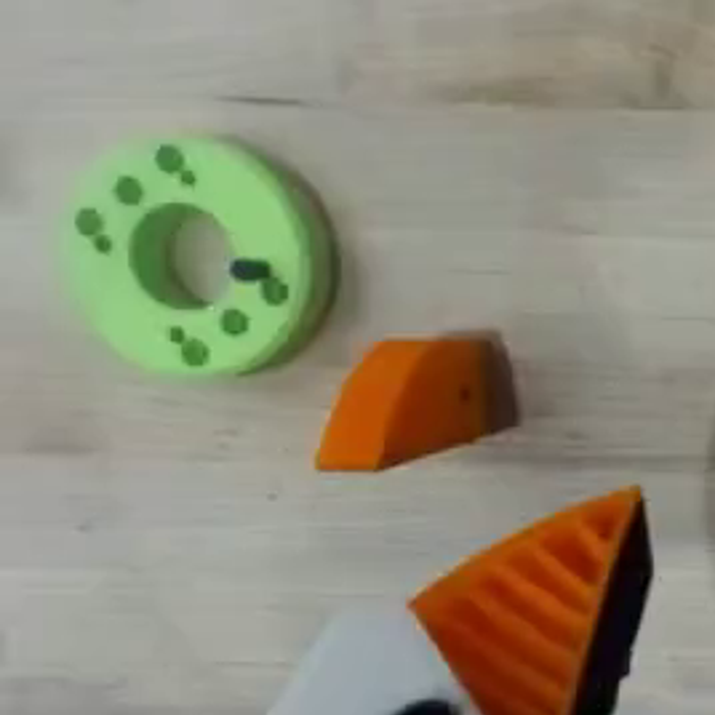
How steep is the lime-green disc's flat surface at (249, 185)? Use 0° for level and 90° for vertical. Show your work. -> Normal (right, down, forward): x=-0.45, y=0.04, z=-0.89
Up: x=-0.46, y=0.04, z=-0.89
Result: 0 degrees
